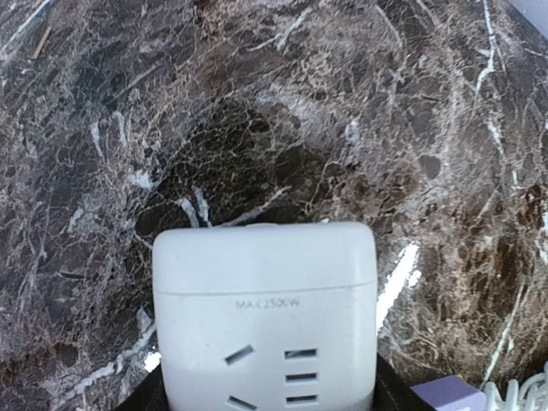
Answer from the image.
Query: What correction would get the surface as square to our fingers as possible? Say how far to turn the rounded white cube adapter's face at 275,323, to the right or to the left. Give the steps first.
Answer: Normal (right, down, forward): x=0.04, y=-0.11, z=-0.99
Fingers: x=-0.02, y=-0.40, z=0.92
Result: turn it left by 2°
